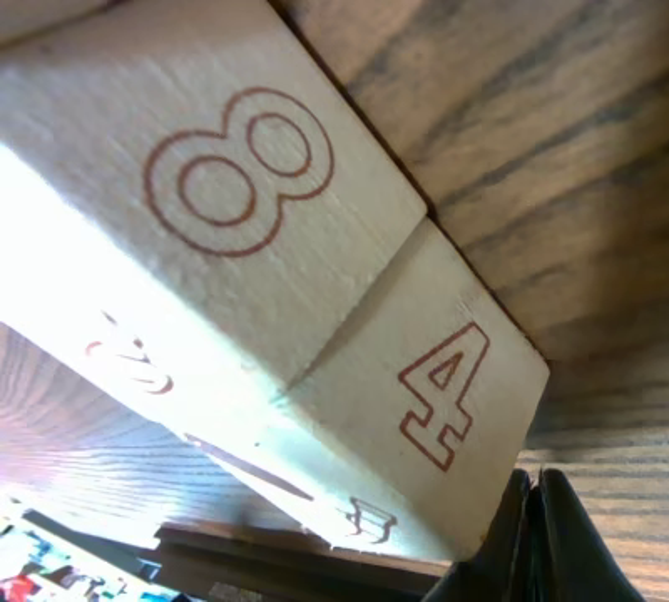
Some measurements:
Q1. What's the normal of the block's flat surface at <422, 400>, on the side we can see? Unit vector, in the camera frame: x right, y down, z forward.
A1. (0.50, -0.18, -0.85)

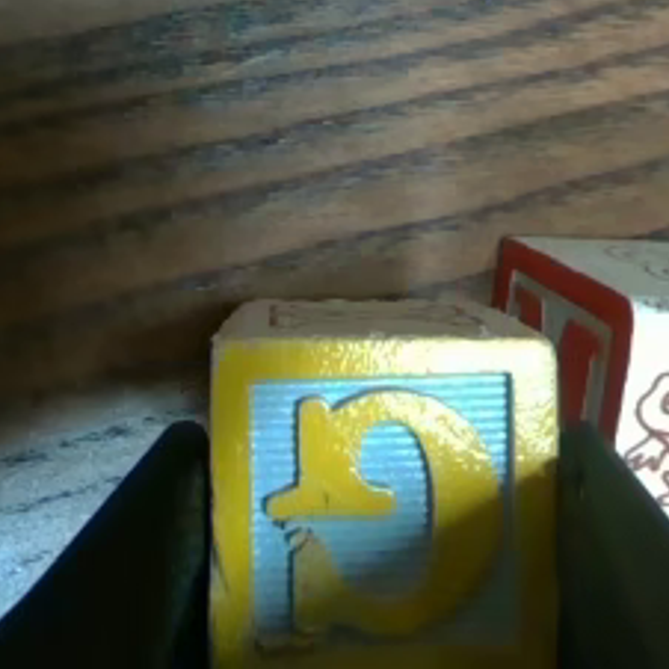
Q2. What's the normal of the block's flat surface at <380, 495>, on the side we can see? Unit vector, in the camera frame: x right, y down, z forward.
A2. (0.08, 0.14, -0.99)

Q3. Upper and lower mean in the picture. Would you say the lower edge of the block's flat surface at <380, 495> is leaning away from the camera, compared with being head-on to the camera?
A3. Yes

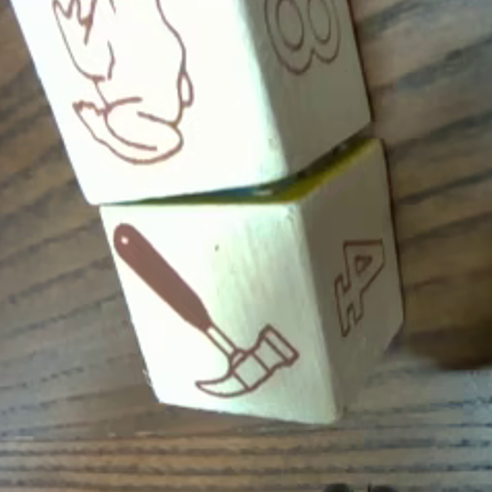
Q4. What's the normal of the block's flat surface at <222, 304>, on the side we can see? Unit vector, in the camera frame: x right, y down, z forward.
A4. (-0.43, 0.40, -0.81)

